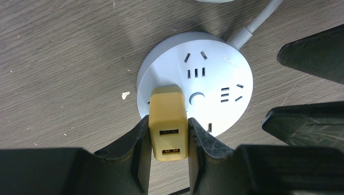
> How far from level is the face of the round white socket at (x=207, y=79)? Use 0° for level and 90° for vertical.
2 deg
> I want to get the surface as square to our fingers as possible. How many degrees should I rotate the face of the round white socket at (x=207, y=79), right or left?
turn it left by 8 deg
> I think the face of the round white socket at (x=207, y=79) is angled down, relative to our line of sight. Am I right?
yes
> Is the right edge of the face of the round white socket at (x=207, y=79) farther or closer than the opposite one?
farther
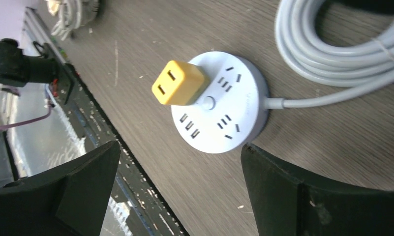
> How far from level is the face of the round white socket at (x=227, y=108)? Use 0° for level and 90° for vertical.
1 deg
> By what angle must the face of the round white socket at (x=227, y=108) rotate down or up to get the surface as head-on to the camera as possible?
turn it up by 1 deg
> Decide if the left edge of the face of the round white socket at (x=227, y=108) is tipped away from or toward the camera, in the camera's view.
away from the camera
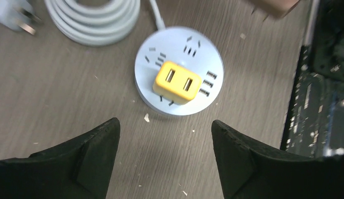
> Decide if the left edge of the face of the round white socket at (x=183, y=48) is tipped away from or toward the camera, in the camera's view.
toward the camera
